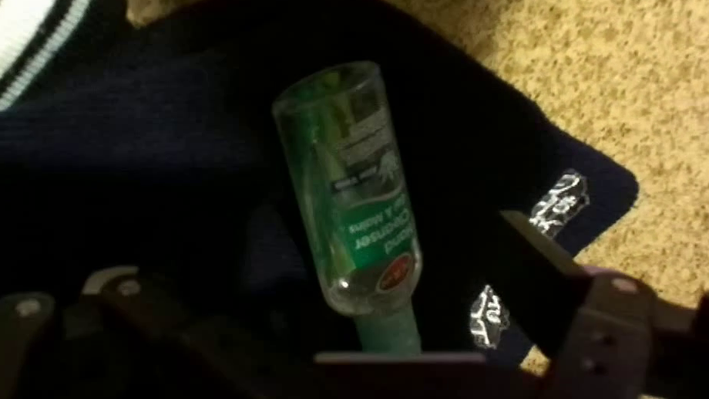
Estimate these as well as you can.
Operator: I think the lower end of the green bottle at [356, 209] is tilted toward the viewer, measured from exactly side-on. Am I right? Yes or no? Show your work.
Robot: Ends: lower [391, 357]; upper [323, 69]
Axis, upper to lower (right, down, forward): x=0.20, y=0.88, z=0.44
Result: no
